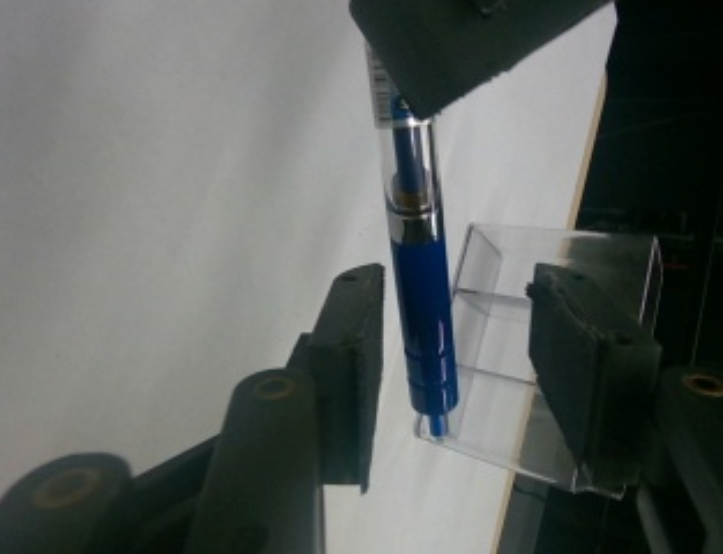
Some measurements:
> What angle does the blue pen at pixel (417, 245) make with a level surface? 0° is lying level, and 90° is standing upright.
2°
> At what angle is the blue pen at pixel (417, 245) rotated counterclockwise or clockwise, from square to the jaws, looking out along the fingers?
CCW by 8°
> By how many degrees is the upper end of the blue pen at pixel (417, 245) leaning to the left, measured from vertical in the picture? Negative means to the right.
7
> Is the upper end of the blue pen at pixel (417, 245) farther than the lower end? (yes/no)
no
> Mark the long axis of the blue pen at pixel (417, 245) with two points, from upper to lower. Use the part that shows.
(391, 46) and (442, 435)
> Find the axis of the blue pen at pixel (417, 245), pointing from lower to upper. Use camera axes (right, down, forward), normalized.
(-0.16, -0.92, -0.34)
